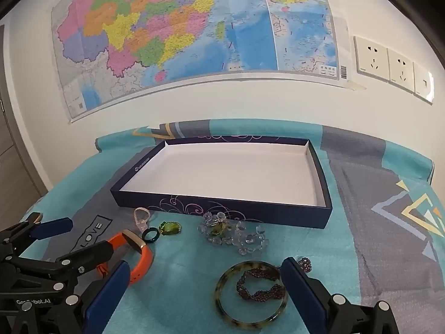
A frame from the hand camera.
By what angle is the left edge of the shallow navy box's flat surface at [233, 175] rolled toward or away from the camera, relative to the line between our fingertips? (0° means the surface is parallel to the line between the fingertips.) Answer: 10 degrees away.
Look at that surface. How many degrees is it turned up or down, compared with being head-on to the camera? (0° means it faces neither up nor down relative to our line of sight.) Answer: 56 degrees up.
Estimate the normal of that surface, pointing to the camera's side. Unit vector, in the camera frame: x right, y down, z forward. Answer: x=-0.11, y=-0.85, z=-0.51
